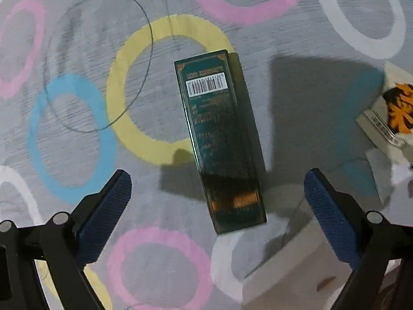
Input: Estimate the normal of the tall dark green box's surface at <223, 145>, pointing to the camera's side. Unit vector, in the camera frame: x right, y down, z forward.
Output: x=-0.06, y=0.15, z=-0.99
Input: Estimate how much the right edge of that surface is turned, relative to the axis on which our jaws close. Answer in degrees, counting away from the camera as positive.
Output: -2
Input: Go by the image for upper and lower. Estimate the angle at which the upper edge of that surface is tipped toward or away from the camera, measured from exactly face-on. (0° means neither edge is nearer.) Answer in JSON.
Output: {"direction": "toward", "degrees": 6}
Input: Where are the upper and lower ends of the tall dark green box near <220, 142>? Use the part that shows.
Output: <201, 54> and <240, 228>
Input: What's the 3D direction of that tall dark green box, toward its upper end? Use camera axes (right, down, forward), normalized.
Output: x=-0.22, y=-0.97, z=-0.13
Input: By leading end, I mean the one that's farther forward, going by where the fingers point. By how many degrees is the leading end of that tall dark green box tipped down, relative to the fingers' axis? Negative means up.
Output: -71
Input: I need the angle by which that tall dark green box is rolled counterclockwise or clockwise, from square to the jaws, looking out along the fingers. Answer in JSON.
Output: {"direction": "counterclockwise", "degrees": 14}
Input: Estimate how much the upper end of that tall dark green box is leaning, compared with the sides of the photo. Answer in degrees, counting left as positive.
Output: 13
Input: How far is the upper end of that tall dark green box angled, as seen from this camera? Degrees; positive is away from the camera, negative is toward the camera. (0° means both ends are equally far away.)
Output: -6
